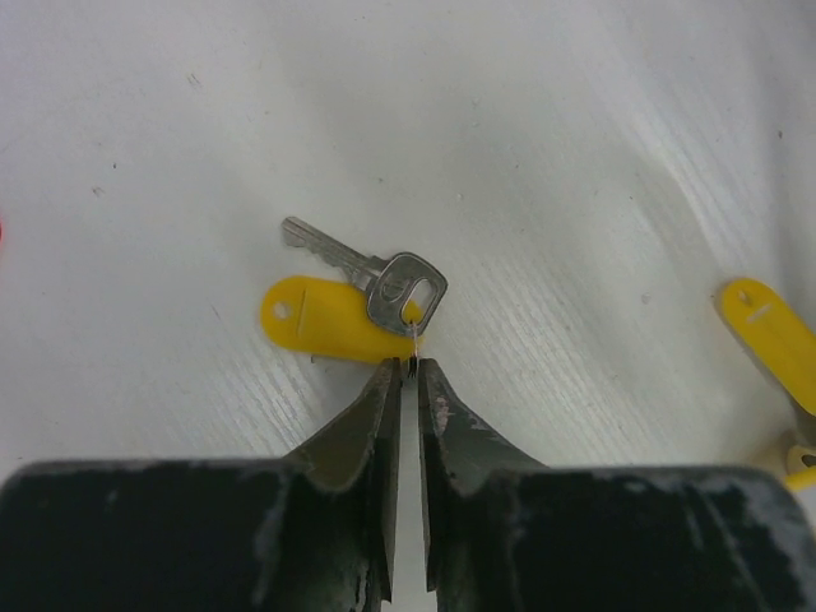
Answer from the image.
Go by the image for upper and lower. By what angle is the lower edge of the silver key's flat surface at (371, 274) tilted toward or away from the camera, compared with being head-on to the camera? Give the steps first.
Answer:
Normal (right, down, forward): x=0.06, y=-0.05, z=-1.00
Result: toward by 6°
